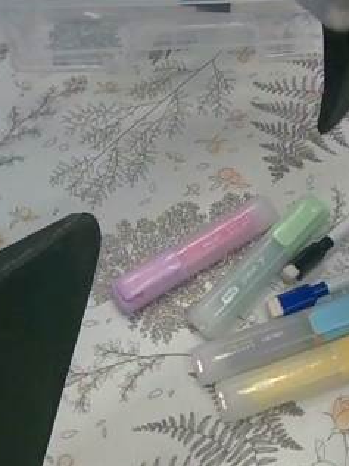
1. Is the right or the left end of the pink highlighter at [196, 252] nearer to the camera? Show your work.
Ends: left [114, 301]; right [274, 206]
Axis, right to left (right, down, forward): [-0.85, 0.49, -0.19]
Result: left
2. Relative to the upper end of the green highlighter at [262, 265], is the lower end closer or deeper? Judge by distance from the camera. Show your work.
Ends: lower [199, 333]; upper [322, 201]
Axis, upper to lower (right, down, forward): [-0.71, 0.69, -0.16]
Result: closer
